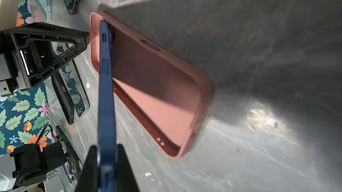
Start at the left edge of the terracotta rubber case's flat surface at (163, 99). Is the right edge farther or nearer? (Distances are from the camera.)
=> Nearer
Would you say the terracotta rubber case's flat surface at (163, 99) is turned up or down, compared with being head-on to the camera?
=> Down
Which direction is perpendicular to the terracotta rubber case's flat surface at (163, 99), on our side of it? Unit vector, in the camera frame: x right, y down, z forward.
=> (-0.65, 0.31, -0.70)
